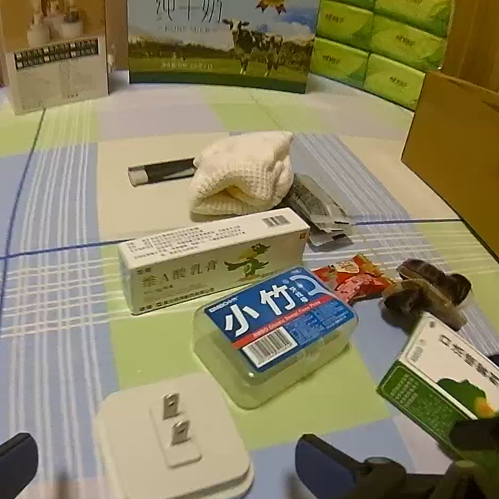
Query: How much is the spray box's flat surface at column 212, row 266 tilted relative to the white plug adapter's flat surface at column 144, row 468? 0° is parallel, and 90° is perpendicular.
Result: 84°.
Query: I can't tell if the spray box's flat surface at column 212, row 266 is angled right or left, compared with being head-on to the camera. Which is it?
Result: Right.
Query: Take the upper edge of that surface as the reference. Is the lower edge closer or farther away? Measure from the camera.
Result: Farther away.
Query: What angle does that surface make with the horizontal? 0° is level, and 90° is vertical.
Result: 84°.
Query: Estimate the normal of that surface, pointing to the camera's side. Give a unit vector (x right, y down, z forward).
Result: (0.51, 0.55, -0.66)
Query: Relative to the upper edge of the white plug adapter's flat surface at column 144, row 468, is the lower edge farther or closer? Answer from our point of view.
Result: Closer.
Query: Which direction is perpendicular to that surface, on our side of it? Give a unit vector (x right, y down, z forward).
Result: (0.17, -0.74, -0.65)
